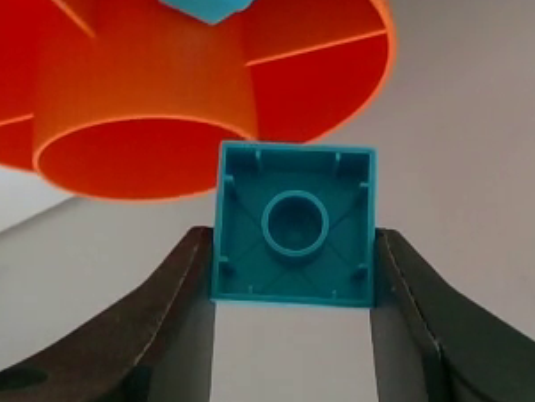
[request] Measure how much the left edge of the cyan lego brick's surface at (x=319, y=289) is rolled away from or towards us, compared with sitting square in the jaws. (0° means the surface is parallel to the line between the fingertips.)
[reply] Away from us by 2 degrees
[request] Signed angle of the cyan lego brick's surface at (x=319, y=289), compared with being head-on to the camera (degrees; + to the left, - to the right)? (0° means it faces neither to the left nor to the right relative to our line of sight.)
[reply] 1
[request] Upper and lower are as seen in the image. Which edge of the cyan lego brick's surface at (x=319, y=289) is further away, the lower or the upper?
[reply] The upper edge
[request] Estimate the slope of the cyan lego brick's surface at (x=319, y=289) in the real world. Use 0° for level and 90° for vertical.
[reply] 90 degrees
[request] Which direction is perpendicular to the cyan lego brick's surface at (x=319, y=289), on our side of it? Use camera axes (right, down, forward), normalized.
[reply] x=-0.09, y=-0.32, z=-0.94
